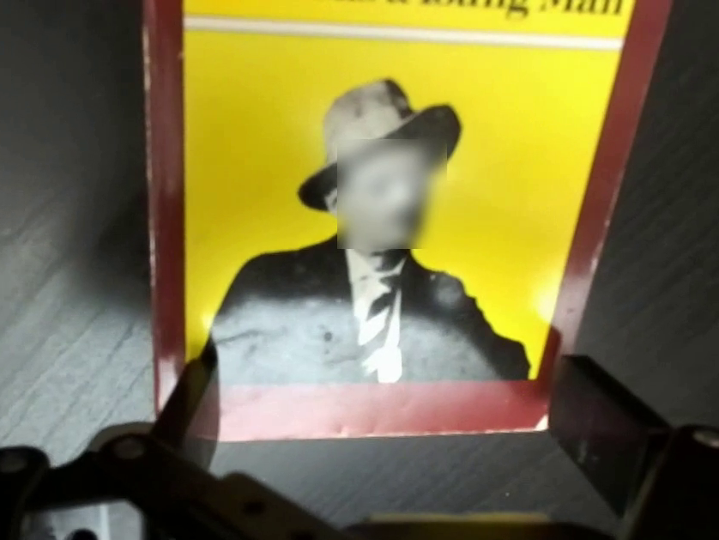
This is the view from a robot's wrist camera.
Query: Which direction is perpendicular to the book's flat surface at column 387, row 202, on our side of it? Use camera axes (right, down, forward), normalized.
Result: x=0.26, y=0.33, z=-0.91
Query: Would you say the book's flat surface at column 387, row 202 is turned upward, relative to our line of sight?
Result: no
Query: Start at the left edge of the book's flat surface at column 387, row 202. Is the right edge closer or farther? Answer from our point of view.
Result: farther
